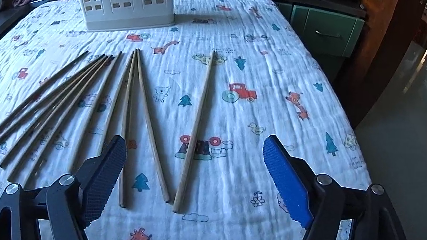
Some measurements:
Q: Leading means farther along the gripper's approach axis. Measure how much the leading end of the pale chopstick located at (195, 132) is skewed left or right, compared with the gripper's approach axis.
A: 13° right
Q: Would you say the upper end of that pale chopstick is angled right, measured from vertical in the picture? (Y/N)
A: Y
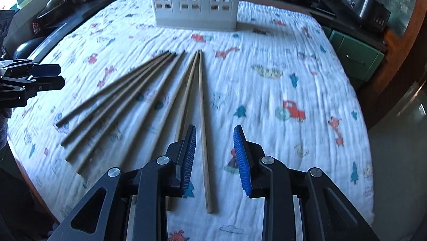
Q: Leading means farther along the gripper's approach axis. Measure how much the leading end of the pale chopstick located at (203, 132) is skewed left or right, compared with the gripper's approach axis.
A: 6° left
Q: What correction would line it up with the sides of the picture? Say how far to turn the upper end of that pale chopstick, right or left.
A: Turn it 3° right
